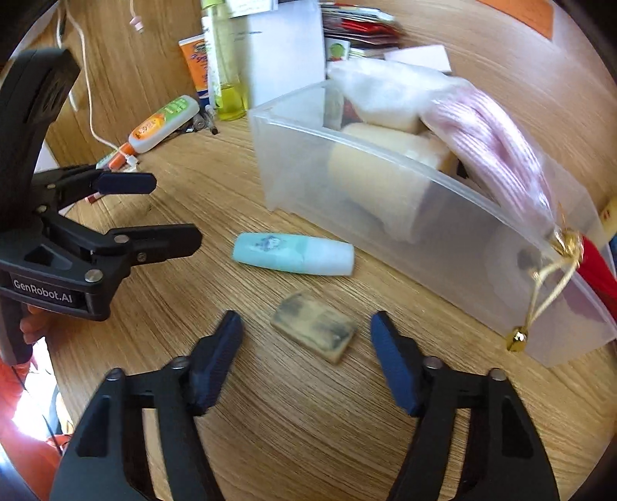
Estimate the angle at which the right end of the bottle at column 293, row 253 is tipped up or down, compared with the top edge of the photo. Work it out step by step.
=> Ends: right column 353, row 262; left column 233, row 245
Result: 8 degrees down
